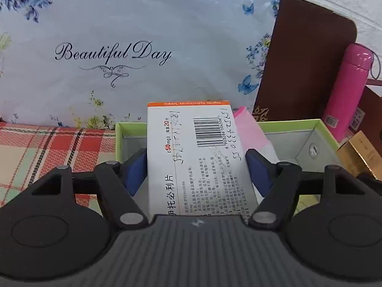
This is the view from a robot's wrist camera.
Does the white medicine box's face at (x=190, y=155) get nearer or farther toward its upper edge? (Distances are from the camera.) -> Farther
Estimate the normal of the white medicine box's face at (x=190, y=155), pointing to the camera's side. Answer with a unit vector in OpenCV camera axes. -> (0.07, -0.51, -0.86)
